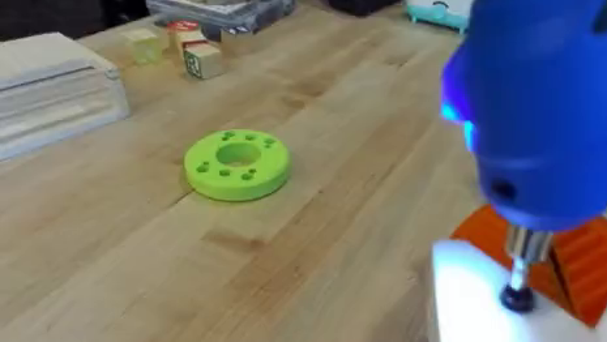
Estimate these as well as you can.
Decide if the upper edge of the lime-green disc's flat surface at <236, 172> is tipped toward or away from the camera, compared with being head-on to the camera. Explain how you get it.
Normal (right, down, forward): [0.00, -0.79, -0.61]
Result: away
